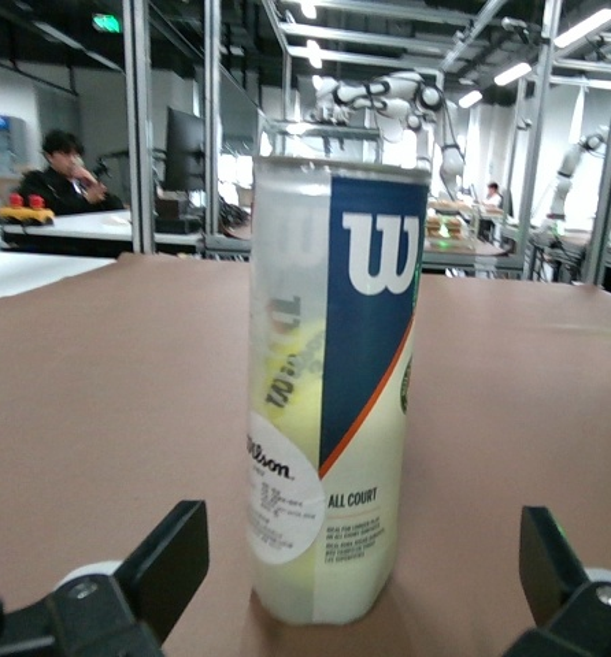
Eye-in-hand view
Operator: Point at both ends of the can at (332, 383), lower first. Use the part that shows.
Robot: (311, 623) and (352, 162)
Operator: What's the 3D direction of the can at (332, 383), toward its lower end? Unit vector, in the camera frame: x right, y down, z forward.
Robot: x=-0.07, y=0.96, z=0.27
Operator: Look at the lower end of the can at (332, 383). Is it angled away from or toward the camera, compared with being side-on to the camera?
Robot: away
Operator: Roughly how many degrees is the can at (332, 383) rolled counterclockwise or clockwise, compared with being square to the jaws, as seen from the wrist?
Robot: 8 degrees clockwise
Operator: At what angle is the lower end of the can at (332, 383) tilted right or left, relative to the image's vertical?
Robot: 5 degrees left
